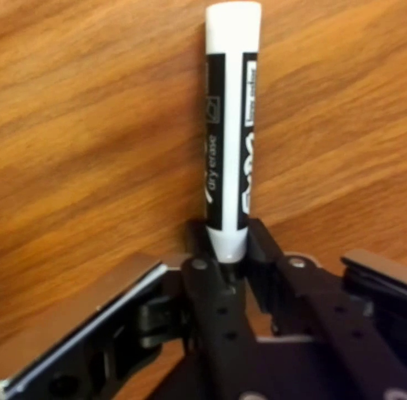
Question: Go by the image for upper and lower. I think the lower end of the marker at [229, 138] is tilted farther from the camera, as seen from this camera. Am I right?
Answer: yes

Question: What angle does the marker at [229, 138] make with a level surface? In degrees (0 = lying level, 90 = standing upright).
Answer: 1°

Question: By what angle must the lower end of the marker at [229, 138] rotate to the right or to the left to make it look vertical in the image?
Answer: turn it right by 2°

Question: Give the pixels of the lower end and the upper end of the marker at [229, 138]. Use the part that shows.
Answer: [225, 263] and [234, 1]

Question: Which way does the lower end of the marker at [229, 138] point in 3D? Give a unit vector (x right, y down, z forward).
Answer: (-0.01, 0.95, 0.33)

